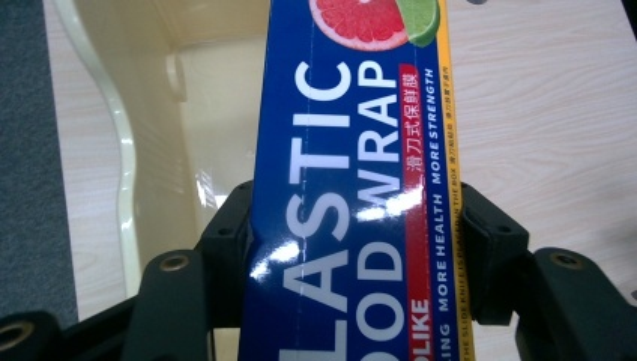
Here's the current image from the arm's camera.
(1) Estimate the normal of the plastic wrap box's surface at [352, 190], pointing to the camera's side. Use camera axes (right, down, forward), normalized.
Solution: [0.03, -0.27, -0.96]
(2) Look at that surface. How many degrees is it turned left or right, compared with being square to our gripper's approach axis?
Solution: 2 degrees right
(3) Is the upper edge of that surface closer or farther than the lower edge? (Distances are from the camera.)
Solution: farther
